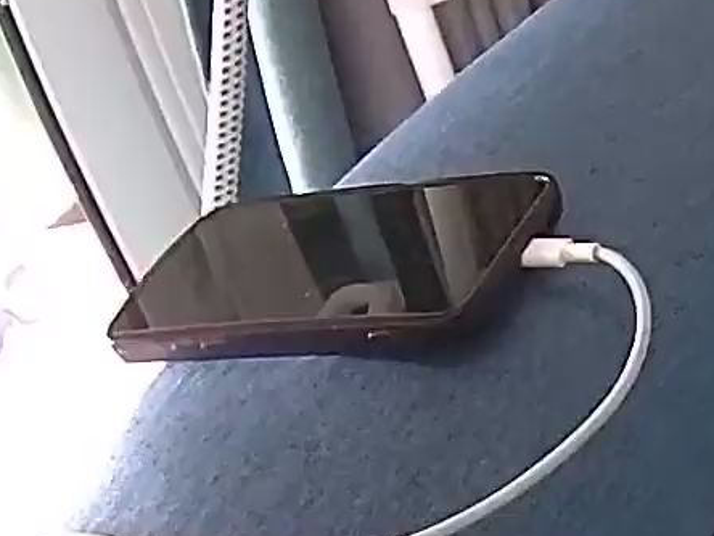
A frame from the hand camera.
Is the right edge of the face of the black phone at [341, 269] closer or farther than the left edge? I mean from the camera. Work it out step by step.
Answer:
Normal (right, down, forward): [-0.38, -0.79, -0.48]
Result: Closer
